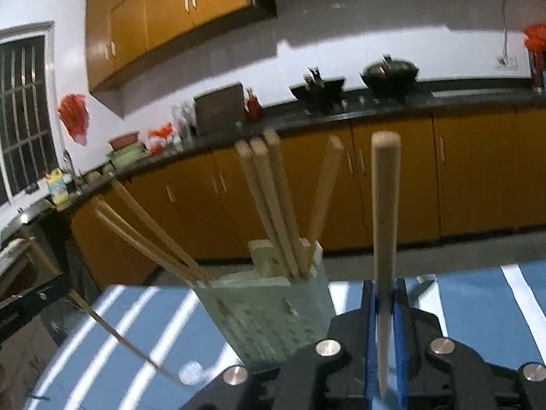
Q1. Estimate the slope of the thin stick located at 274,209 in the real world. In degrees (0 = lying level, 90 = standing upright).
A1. 66°

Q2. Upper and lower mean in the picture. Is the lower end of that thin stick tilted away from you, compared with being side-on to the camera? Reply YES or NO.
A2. YES

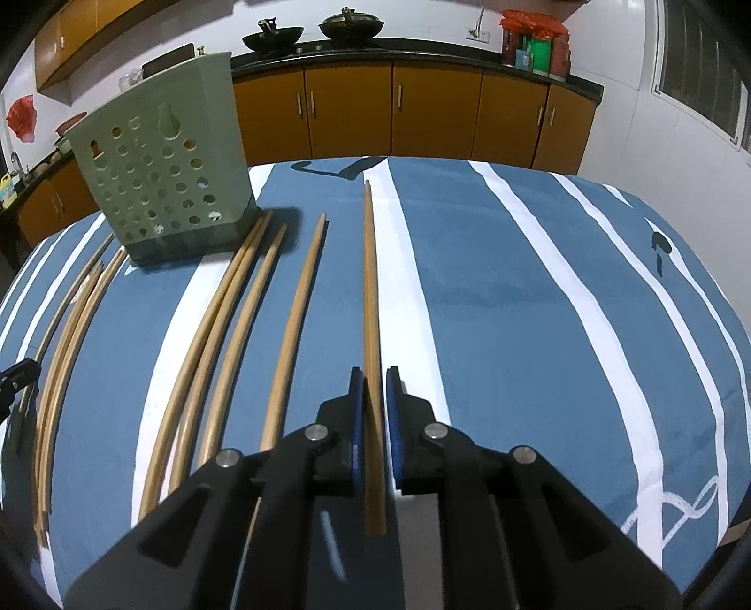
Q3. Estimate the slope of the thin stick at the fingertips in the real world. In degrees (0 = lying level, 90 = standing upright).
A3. 0°

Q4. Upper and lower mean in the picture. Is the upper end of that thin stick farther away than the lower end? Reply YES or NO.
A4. YES

